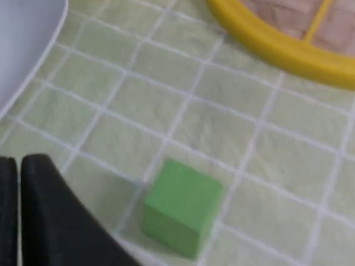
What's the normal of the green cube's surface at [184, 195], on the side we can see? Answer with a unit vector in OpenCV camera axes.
[0.12, -0.56, -0.82]
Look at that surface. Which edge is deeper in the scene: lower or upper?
The upper edge.
